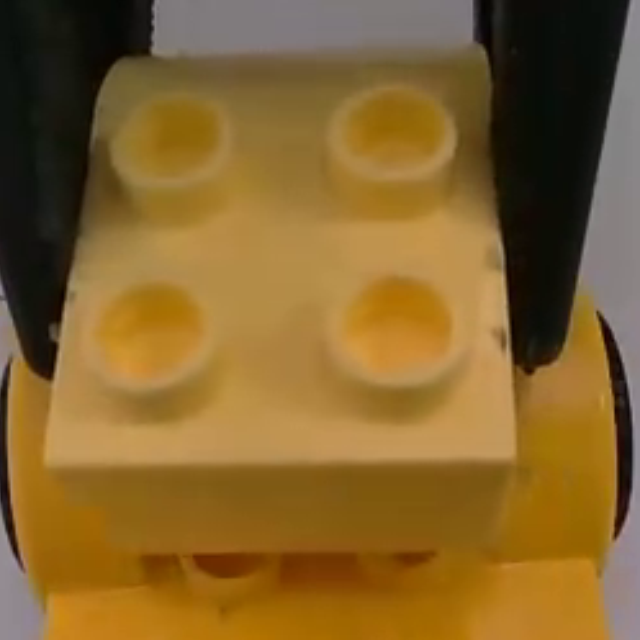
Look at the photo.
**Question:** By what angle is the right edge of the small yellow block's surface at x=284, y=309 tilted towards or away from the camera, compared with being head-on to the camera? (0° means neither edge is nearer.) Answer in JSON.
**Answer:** {"direction": "towards", "degrees": 5}

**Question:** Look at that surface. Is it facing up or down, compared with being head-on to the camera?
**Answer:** Up

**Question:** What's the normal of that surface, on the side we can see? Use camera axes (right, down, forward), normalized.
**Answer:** (-0.04, -0.49, -0.87)

